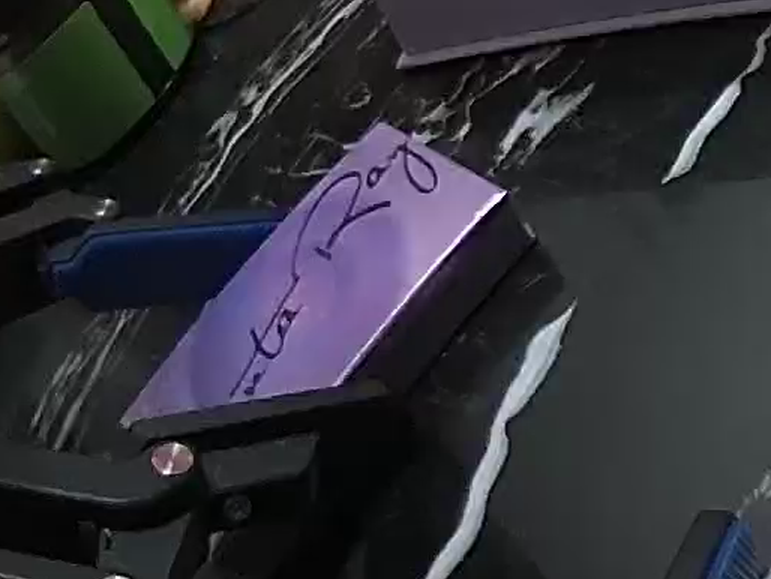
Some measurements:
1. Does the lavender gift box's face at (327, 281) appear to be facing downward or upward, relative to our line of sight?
up
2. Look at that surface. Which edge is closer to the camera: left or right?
right
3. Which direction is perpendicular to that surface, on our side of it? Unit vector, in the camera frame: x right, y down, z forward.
x=-0.52, y=-0.55, z=-0.65
